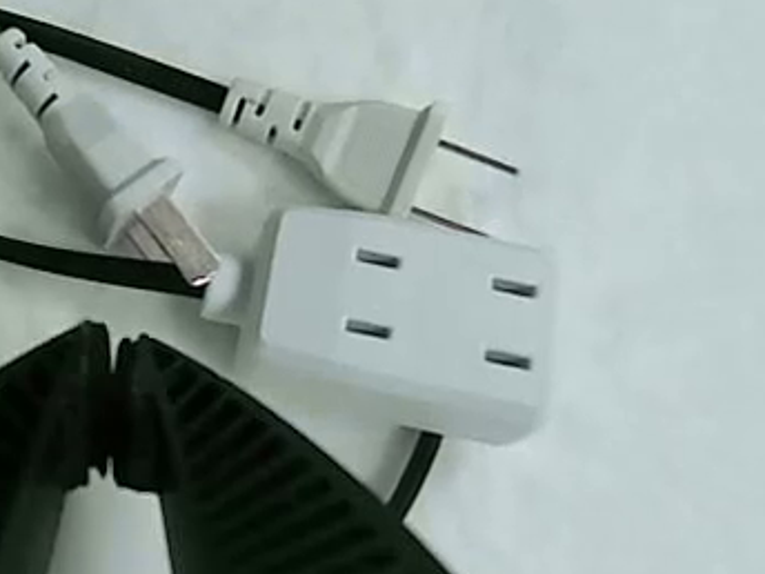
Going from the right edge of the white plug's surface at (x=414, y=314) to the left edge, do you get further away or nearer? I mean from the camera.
Nearer.
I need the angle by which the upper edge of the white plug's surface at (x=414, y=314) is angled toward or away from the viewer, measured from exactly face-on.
Away by 19 degrees.
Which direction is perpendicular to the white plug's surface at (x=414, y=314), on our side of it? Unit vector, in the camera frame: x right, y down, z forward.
[0.25, -0.34, -0.90]
